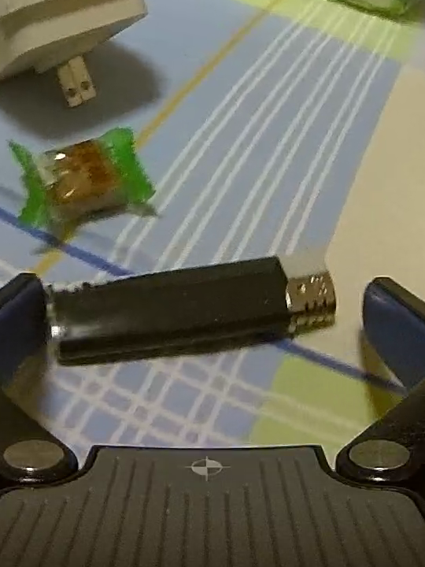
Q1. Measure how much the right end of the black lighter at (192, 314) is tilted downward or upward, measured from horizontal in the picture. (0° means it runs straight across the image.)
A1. Upward by 8 deg.

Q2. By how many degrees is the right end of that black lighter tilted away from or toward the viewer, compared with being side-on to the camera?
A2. Away from the viewer by 11 deg.

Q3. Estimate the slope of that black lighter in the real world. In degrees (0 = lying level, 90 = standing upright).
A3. 3 deg.

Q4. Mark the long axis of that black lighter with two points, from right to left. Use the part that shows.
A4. (334, 289) and (49, 332)

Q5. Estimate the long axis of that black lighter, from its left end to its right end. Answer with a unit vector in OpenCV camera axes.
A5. x=0.96, y=-0.14, z=0.22

